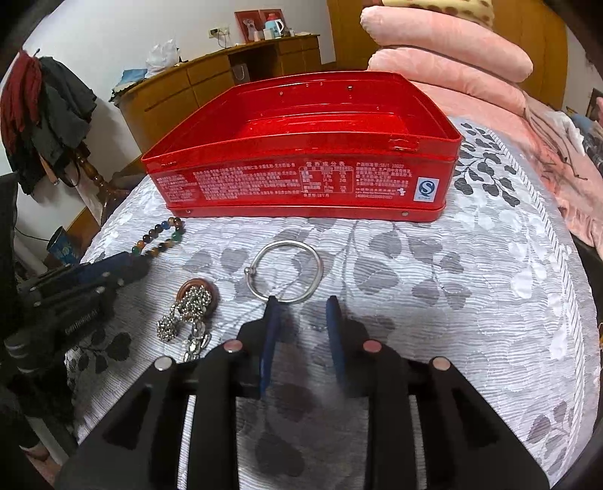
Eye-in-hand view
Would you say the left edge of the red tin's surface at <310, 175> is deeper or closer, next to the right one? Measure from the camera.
Deeper

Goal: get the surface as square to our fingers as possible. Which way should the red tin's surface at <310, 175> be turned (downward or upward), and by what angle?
Turn it 38° up

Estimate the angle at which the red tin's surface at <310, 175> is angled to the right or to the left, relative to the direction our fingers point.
12° left

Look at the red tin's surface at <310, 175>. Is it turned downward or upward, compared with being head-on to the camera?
Down

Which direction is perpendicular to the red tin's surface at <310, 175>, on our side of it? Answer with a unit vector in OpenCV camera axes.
x=-0.17, y=0.78, z=-0.60

